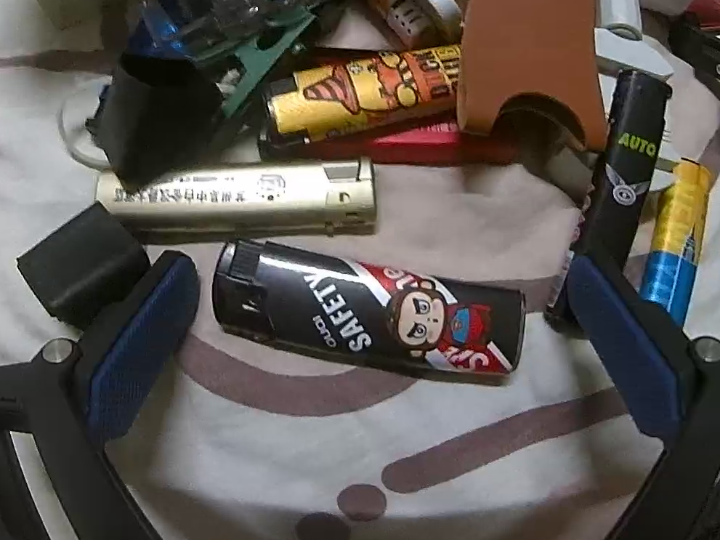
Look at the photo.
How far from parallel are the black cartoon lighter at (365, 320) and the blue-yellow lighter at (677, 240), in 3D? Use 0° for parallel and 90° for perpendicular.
72 deg
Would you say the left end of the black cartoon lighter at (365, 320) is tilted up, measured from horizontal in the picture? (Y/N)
Y
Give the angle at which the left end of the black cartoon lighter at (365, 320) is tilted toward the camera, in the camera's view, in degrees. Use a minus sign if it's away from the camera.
6
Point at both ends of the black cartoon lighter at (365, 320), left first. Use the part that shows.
(211, 279) and (523, 344)
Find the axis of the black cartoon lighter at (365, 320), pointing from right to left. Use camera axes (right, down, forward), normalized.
(-0.97, -0.22, -0.05)
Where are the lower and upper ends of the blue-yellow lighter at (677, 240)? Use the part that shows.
(656, 320) and (691, 159)
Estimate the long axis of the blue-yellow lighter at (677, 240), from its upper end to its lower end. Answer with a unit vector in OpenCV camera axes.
(-0.50, 0.85, -0.17)
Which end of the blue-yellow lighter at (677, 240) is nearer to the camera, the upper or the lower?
Lower
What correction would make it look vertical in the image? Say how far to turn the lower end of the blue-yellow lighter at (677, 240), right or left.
Turn it 12 deg right
